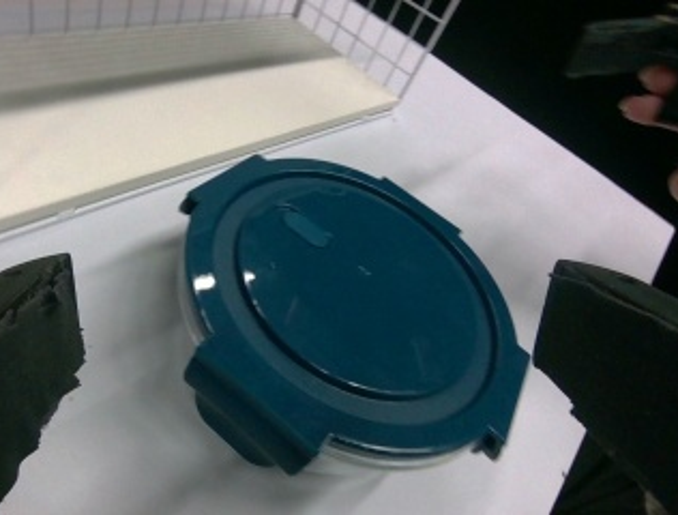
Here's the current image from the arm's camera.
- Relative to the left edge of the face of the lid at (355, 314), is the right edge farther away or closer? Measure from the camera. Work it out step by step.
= Normal (right, down, forward): x=0.42, y=-0.61, z=-0.67
Result: farther away
